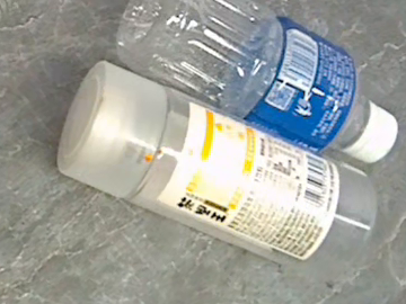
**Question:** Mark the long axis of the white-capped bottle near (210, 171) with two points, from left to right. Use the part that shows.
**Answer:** (70, 108) and (366, 242)

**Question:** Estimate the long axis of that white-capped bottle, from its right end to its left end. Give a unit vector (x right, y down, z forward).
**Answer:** [-0.86, -0.38, -0.35]

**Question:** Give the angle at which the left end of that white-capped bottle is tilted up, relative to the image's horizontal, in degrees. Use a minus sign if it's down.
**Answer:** 24

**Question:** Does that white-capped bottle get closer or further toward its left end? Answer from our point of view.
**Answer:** Closer

